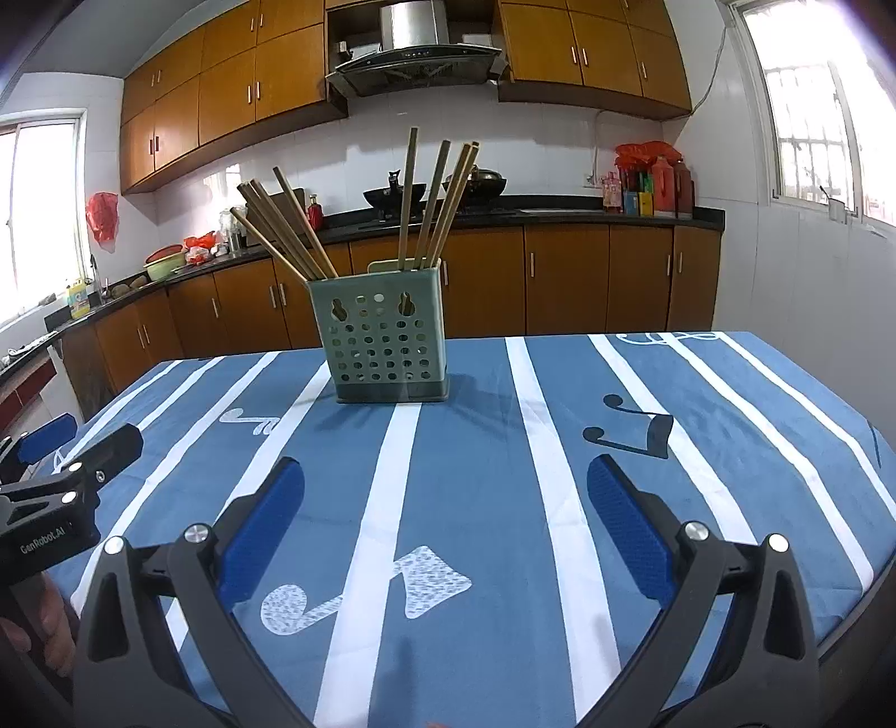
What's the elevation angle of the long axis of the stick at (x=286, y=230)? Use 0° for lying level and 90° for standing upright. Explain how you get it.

Ends: upper (x=252, y=179); lower (x=321, y=280)
Axis, lower to upper (right, down, forward): (-0.36, -0.63, -0.69)
Up: (-0.07, -0.90, -0.44)
Result: 63°.

